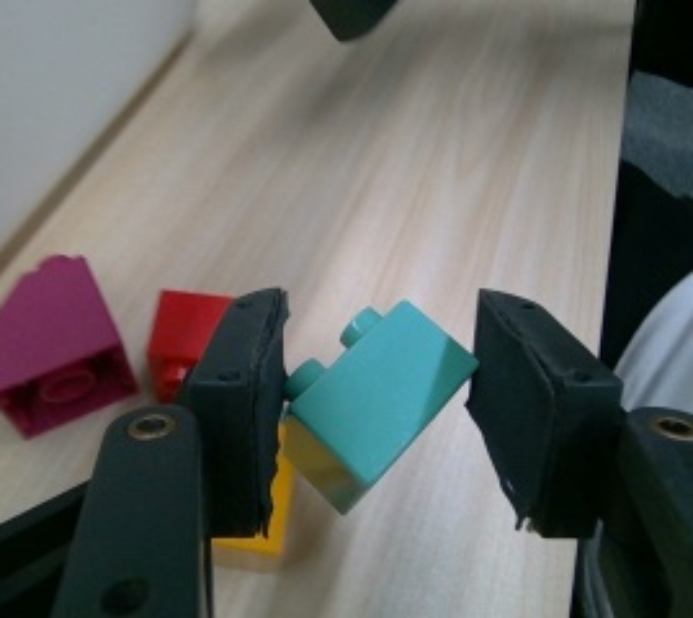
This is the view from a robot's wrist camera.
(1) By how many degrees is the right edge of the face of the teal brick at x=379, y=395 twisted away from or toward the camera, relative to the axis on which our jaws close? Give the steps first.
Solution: Normal (right, down, forward): [0.14, -0.46, -0.88]
Line between the fingertips: [1.00, 0.00, 0.02]
Result: 7 deg away
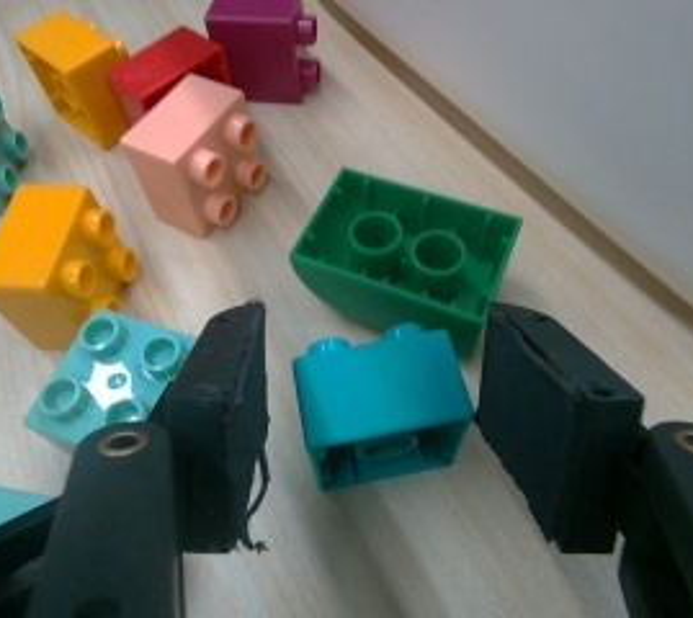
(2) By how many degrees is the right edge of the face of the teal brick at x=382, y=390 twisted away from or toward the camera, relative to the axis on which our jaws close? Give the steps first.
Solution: Normal (right, down, forward): [-0.01, -0.51, -0.86]
Line between the fingertips: [1.00, 0.01, 0.04]
Result: 3 deg toward
